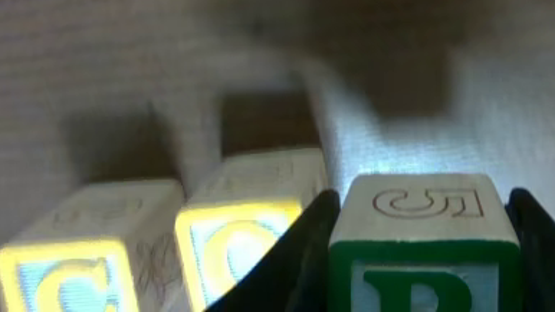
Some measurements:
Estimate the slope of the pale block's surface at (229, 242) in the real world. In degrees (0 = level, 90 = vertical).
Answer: 3 degrees
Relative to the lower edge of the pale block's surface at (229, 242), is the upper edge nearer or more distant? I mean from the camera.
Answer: Nearer
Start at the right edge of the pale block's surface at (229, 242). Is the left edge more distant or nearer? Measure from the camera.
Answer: More distant
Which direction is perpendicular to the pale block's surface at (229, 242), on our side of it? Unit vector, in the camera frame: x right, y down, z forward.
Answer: (-0.26, 0.36, -0.90)
